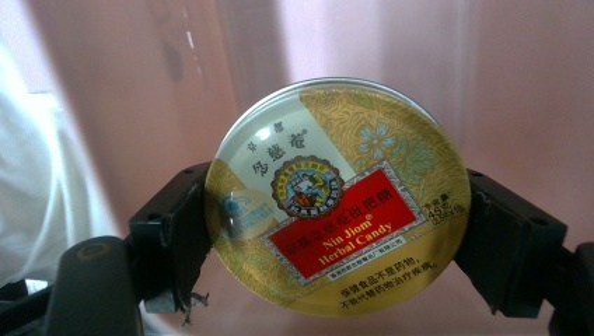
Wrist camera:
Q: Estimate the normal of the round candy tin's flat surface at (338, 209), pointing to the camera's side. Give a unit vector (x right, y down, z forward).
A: (-0.06, 0.34, -0.94)
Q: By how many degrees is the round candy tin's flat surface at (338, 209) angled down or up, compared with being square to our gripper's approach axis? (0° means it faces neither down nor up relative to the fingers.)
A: 2° down
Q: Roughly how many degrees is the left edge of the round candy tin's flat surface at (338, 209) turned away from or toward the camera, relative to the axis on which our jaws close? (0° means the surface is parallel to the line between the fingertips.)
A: 4° away
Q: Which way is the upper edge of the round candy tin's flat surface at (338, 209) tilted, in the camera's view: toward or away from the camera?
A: Toward
